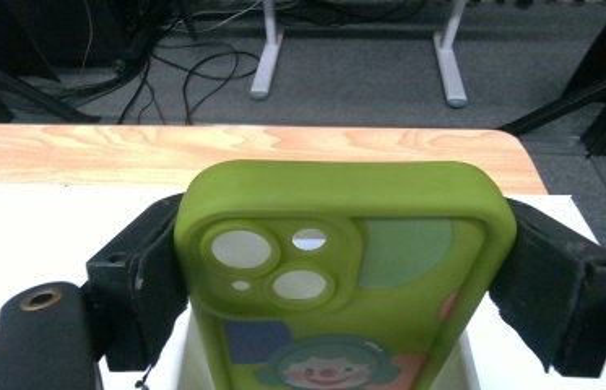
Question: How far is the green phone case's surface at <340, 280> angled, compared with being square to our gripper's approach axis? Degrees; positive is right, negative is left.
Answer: 2

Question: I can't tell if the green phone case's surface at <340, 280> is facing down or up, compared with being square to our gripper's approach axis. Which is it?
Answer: down

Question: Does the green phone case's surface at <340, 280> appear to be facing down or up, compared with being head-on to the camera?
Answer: down

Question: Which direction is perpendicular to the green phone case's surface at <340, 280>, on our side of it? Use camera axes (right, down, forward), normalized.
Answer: x=0.04, y=0.56, z=-0.83

